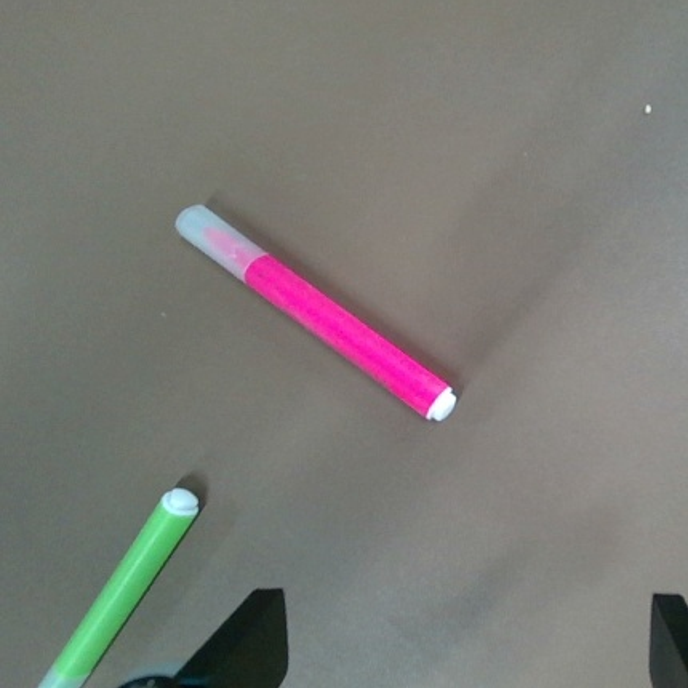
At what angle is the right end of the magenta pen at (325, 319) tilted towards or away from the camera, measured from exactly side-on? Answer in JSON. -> {"direction": "towards", "degrees": 20}
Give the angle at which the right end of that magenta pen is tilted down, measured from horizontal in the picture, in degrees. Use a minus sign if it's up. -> 36
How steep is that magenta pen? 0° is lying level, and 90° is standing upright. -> 0°
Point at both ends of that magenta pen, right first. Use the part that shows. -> (450, 411) and (180, 212)
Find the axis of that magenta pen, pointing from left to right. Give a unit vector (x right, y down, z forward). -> [0.77, 0.58, -0.28]
